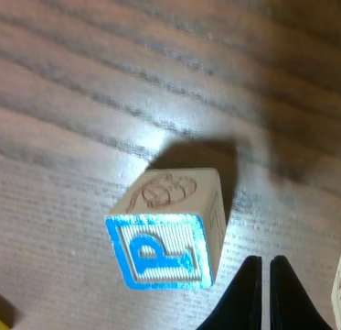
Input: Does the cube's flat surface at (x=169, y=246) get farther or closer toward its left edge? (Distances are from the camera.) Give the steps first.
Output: Normal (right, down, forward): x=-0.30, y=0.41, z=-0.86
Result: Farther
